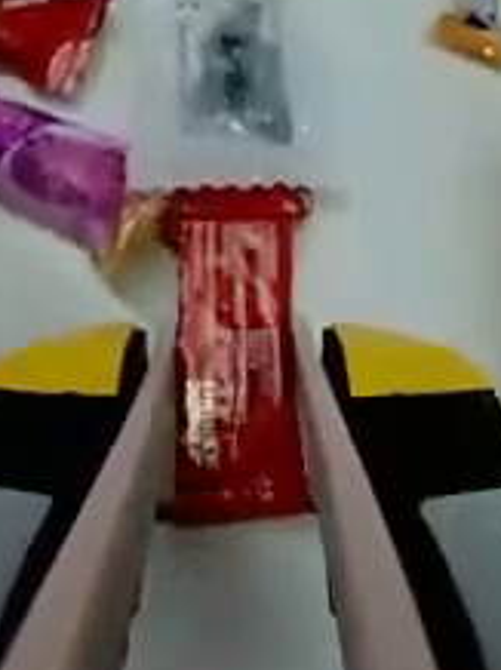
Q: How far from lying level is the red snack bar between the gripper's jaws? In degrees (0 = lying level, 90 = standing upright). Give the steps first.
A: Ends: upper x=230, y=189; lower x=239, y=524
Axis, lower to upper (right, down, forward): [-0.04, -0.98, 0.19]
Up: [-0.04, -0.19, -0.98]
Result: 0°
